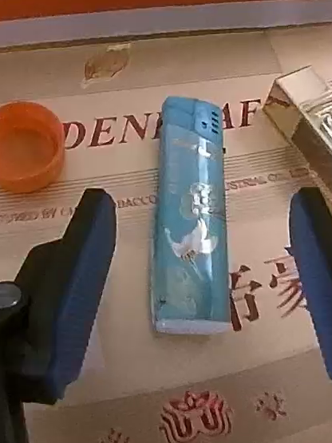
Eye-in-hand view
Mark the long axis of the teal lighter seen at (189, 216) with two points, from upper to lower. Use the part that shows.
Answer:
(192, 97) and (186, 334)
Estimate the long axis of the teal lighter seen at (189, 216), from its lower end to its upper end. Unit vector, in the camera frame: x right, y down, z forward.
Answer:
(0.05, -0.93, 0.37)
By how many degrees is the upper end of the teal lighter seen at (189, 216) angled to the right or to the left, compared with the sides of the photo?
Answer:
1 degree right
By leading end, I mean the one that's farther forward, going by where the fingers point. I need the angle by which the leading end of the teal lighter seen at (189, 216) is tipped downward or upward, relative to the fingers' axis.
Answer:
36 degrees up
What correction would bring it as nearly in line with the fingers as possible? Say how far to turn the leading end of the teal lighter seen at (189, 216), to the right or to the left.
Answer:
Turn it 1 degree left
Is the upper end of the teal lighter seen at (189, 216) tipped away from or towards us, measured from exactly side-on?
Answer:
Away
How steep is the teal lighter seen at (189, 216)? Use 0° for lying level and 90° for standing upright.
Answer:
0 degrees
